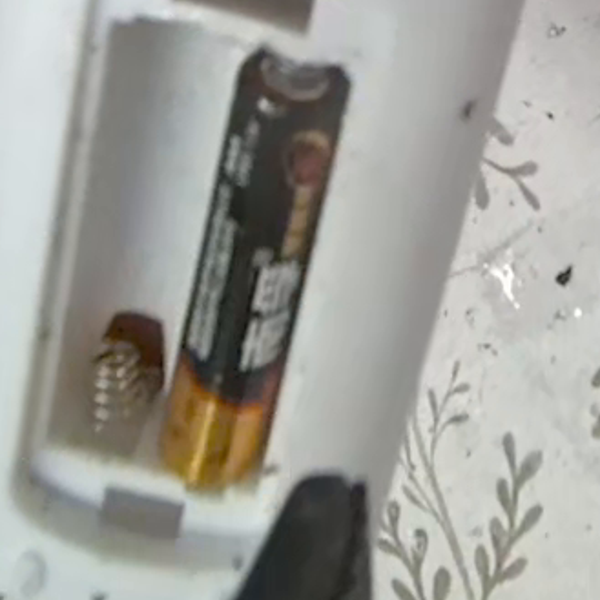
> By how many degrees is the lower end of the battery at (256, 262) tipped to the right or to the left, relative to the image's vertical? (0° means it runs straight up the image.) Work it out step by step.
Ends: lower (205, 491); upper (302, 56)
Result: 12 degrees left
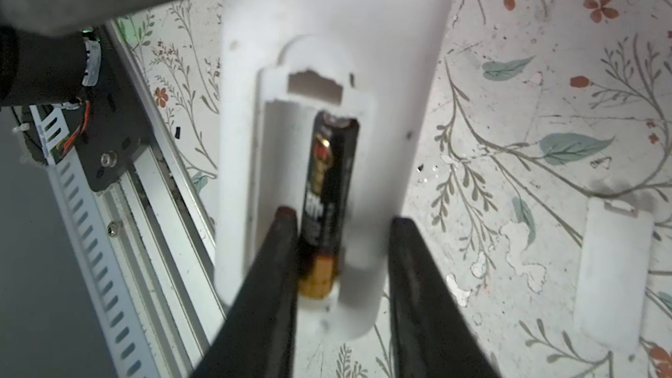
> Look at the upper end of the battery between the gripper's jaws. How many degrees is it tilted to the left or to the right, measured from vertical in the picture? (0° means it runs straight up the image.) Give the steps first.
Ends: upper (339, 113); lower (312, 298)
Result: 8 degrees right
